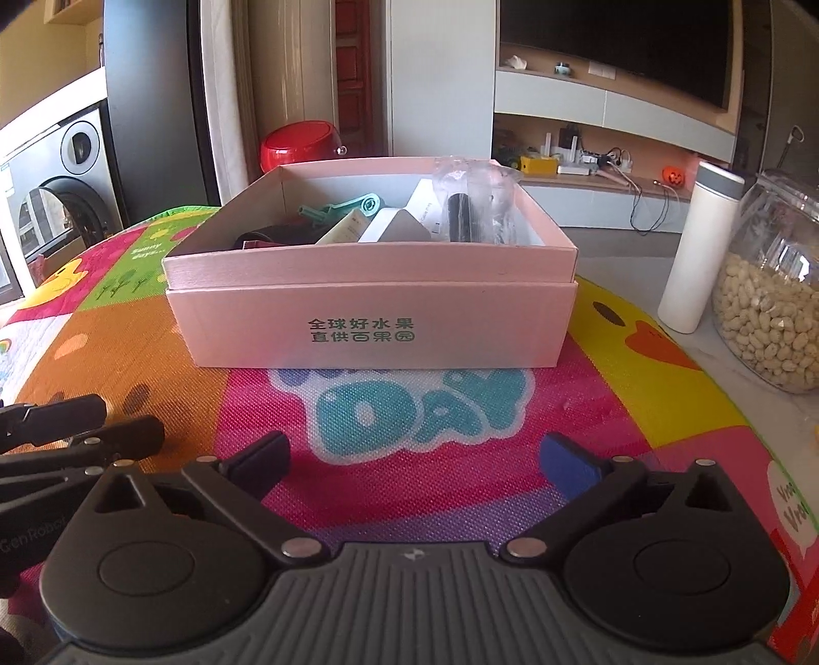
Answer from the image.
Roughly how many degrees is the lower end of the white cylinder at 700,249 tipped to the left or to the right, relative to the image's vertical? 16° left.
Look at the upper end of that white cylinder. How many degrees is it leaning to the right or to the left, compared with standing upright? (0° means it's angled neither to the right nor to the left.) 2° left.
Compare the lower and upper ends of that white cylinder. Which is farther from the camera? Lower.
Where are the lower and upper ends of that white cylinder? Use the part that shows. 673,329 and 720,167
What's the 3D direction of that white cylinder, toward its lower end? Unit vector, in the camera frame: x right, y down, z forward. [0.03, 0.81, 0.59]
